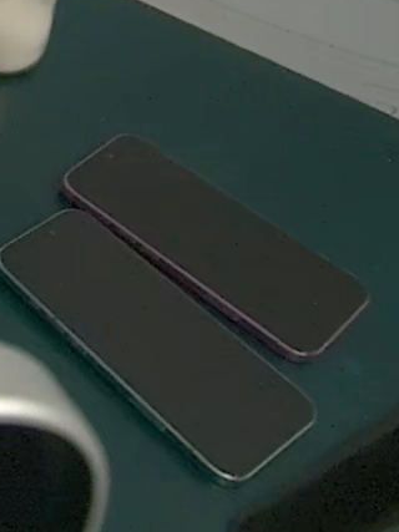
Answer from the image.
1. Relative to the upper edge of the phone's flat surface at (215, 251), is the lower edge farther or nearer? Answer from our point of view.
nearer
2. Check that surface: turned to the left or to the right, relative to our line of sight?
right
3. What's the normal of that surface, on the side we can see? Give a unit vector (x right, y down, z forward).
(0.37, -0.63, -0.69)
